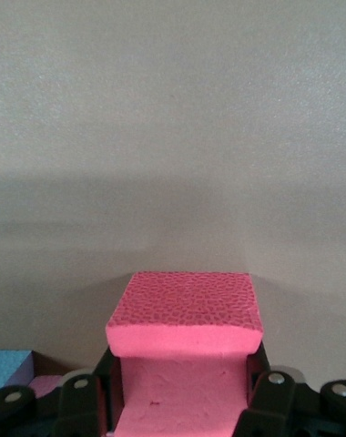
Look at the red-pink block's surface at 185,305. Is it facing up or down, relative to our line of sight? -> up
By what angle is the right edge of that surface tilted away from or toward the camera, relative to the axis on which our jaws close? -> 2 deg away from the camera
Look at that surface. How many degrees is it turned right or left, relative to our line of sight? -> 1 deg right
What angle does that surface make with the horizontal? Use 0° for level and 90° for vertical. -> 89 deg
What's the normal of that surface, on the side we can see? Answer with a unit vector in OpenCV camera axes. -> x=0.01, y=-0.98, z=-0.19
